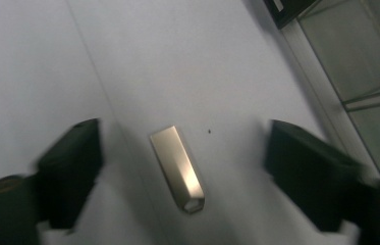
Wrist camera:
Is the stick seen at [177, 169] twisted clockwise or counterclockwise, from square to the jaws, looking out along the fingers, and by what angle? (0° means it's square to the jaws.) counterclockwise by 25 degrees
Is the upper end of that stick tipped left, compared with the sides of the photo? yes
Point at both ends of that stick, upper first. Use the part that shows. [161, 130] and [195, 212]
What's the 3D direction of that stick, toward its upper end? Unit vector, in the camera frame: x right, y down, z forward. [-0.39, -0.92, 0.08]
